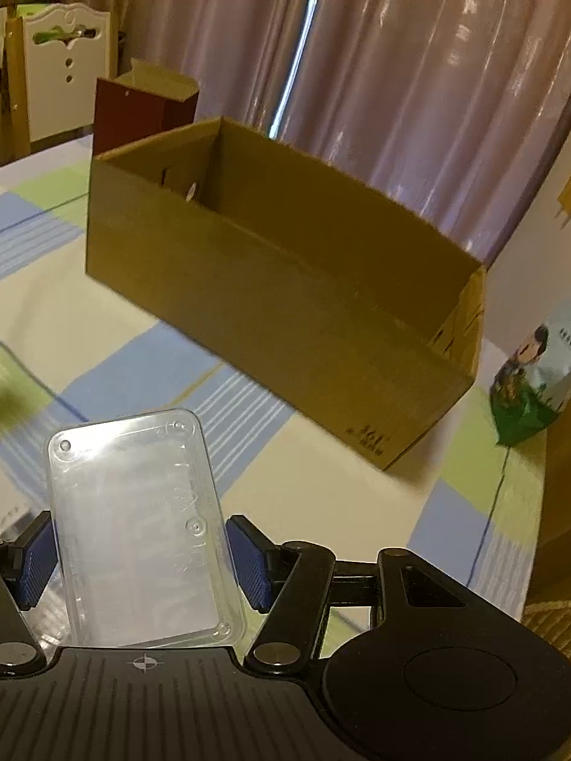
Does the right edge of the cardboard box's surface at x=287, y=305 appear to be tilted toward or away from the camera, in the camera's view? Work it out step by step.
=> Normal (right, down, forward): x=-0.42, y=0.58, z=-0.70
Result: toward
